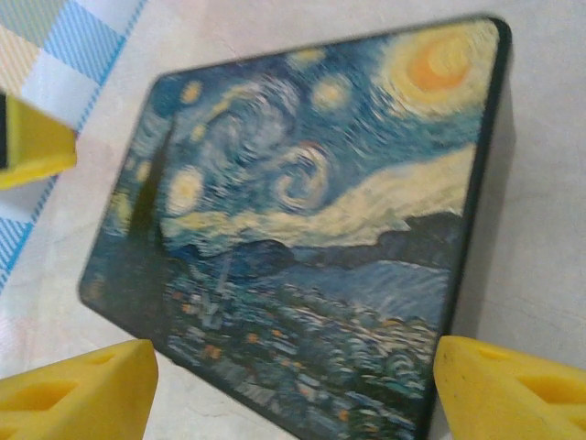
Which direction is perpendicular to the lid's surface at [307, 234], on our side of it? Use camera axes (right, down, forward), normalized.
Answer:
(-0.54, -0.27, -0.80)
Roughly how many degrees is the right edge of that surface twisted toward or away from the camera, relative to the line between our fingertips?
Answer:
32° toward the camera
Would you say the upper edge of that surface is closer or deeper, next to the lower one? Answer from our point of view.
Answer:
Deeper
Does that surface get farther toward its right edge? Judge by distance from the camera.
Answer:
No
